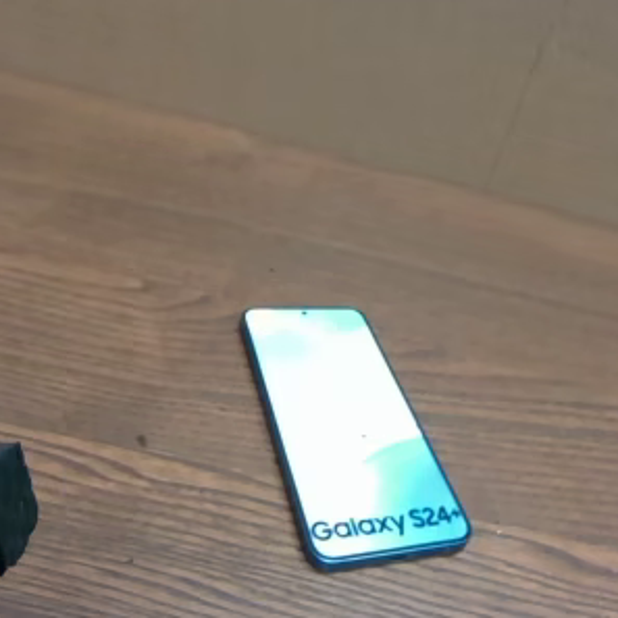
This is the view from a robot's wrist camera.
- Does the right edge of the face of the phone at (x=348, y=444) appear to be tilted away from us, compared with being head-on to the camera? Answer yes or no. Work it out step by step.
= Normal (right, down, forward): [0.21, -0.76, -0.61]
Result: yes
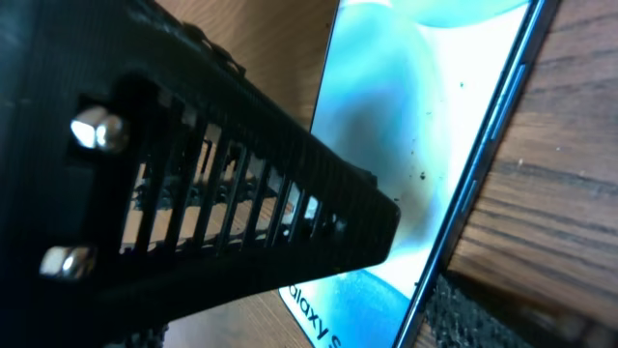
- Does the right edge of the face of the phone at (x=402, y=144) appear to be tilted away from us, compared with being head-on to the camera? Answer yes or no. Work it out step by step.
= Normal (right, down, forward): [-0.81, -0.01, -0.59]
Result: no
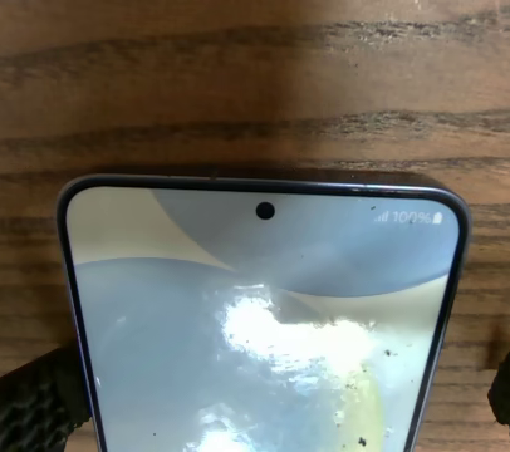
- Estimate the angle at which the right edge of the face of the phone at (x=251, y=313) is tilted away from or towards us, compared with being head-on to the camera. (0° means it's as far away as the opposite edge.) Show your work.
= Normal (right, down, forward): [-0.04, 0.37, -0.93]
Result: 3° towards
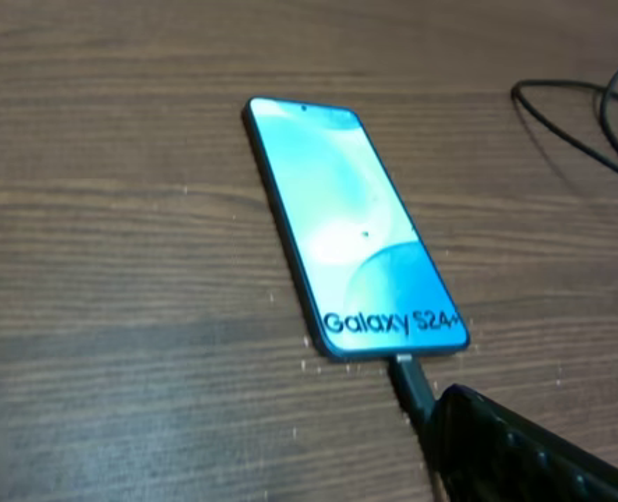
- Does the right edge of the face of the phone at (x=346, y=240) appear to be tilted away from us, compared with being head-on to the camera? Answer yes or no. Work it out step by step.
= Normal (right, down, forward): [0.43, -0.56, -0.71]
Result: yes
